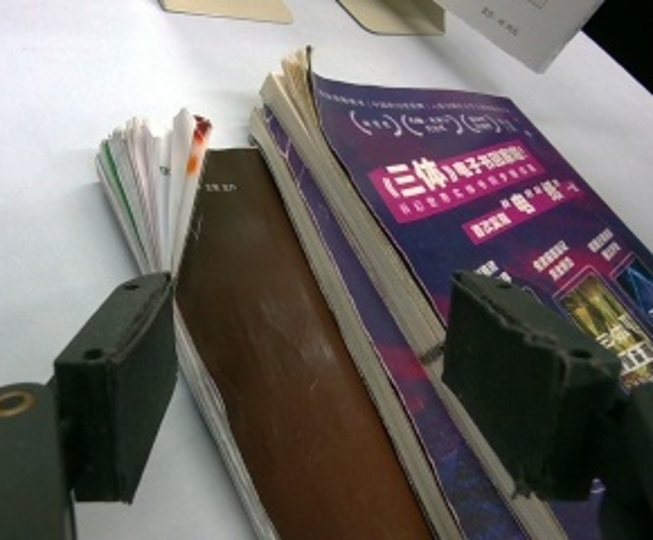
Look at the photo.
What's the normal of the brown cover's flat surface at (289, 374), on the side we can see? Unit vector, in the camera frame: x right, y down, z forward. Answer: [0.48, -0.54, -0.70]
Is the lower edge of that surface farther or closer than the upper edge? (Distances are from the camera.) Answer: Closer.
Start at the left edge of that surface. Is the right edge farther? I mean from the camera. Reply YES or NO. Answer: YES
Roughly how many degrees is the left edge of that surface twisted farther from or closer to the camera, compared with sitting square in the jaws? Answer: 23° closer.
